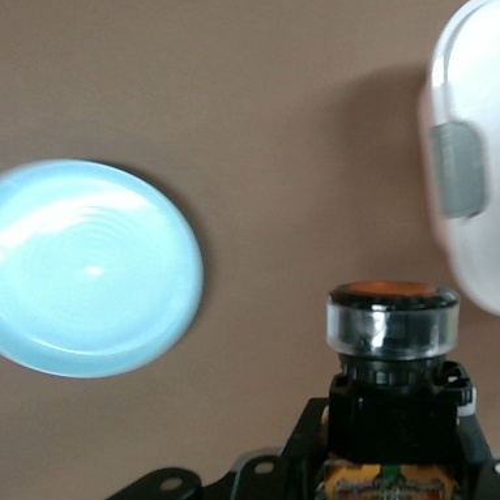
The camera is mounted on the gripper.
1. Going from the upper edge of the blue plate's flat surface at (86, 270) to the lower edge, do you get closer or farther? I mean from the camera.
Farther
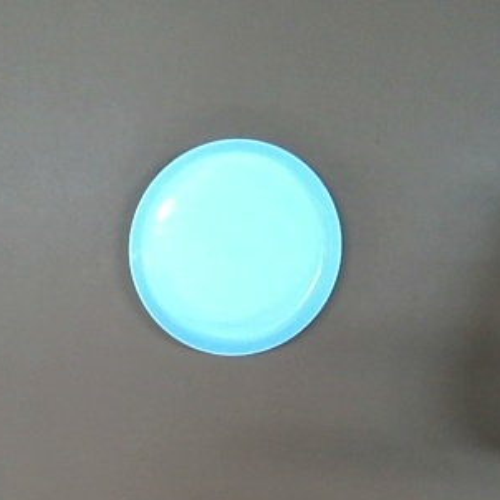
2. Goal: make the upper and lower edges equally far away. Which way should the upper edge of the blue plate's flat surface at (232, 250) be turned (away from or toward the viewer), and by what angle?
Turn it 2 deg away from the viewer
